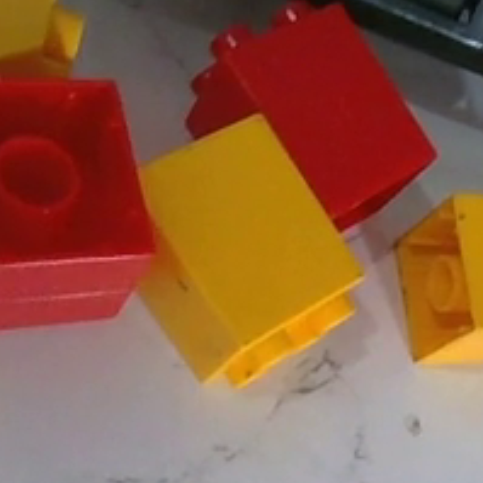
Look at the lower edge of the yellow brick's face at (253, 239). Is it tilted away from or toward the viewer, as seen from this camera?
toward the viewer
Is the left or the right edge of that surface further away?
the right edge
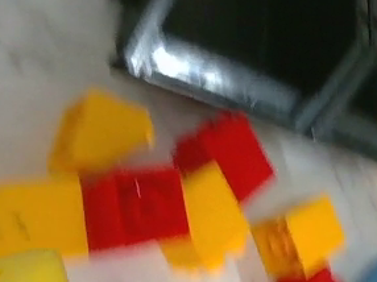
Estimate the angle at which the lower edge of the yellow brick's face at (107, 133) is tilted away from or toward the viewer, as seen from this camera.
toward the viewer by 16°
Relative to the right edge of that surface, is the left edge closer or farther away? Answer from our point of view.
closer
